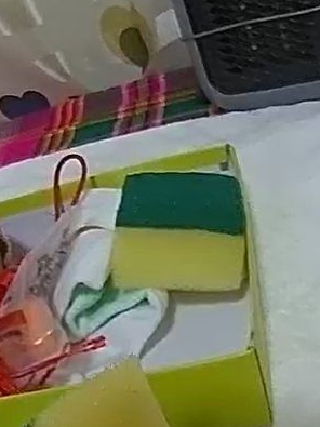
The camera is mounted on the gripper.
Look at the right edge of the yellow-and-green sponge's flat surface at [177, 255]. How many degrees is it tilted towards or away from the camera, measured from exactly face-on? 1° towards the camera.
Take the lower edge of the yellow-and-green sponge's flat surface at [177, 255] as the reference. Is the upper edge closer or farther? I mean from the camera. Closer.
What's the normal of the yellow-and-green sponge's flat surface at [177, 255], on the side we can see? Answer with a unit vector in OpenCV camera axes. [-0.05, 0.27, -0.96]
